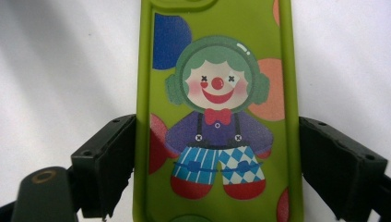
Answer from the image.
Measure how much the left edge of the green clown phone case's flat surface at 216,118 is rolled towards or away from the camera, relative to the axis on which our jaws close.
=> 3 degrees away
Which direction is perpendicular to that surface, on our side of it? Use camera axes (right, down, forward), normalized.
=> (-0.04, -0.14, -0.99)
